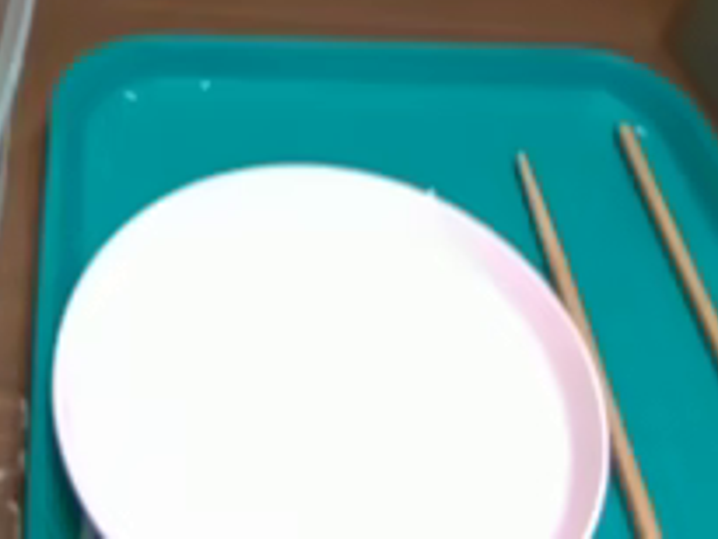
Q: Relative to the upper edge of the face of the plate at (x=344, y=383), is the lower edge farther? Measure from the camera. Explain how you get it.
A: Normal (right, down, forward): [0.19, -0.62, -0.76]
Result: No.
